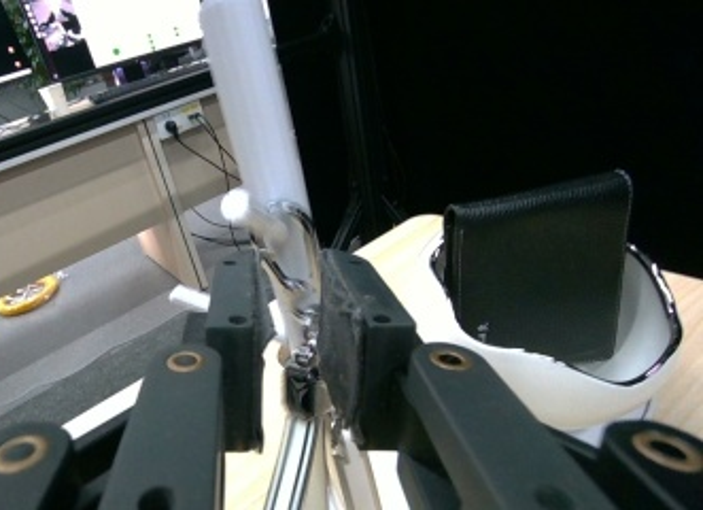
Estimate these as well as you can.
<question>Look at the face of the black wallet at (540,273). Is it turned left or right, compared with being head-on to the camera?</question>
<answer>Right</answer>
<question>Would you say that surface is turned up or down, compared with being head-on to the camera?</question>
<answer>Down</answer>
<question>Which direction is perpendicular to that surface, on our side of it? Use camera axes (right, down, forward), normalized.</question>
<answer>(0.30, 0.33, -0.89)</answer>
